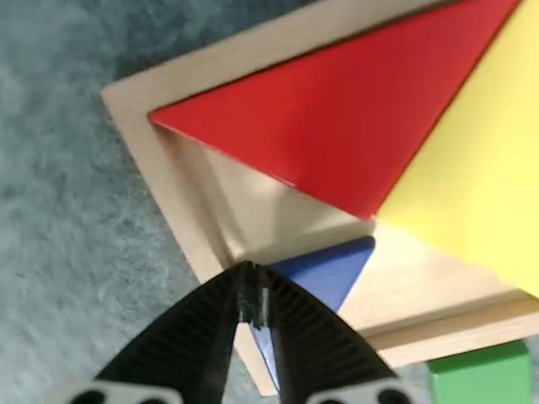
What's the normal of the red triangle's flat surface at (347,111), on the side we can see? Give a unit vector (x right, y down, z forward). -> [-0.06, 0.38, -0.92]
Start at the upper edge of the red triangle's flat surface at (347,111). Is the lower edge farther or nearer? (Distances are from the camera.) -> farther
